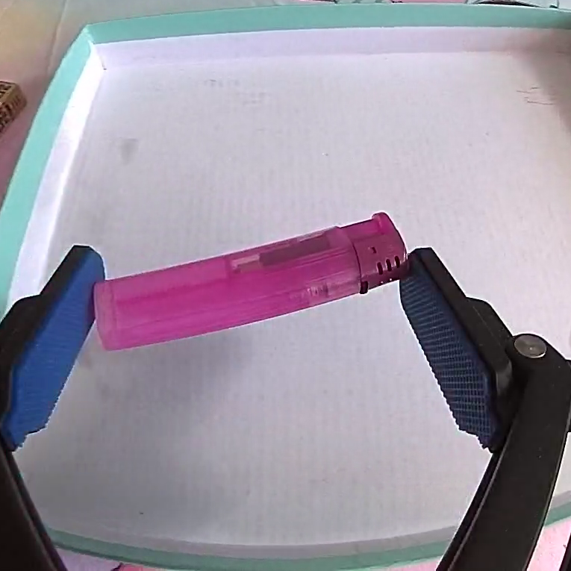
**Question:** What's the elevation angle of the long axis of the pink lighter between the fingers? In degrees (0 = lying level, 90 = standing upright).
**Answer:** 2 deg

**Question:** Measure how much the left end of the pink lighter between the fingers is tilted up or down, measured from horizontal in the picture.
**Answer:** down by 14 deg

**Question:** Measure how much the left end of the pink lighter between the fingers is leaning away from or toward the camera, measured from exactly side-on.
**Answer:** toward the camera by 3 deg

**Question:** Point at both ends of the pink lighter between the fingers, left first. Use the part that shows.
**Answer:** (95, 317) and (404, 241)

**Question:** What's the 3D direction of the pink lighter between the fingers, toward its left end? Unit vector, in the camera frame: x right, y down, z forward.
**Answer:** x=-0.96, y=0.26, z=-0.12

